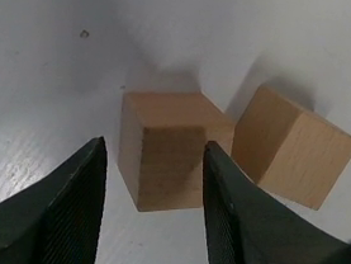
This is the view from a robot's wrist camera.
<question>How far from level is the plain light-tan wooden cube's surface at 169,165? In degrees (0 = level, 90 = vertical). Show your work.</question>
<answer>Normal (right, down, forward): x=0.25, y=0.40, z=-0.88
Up: x=0.30, y=0.39, z=-0.87
Result: 3 degrees</answer>
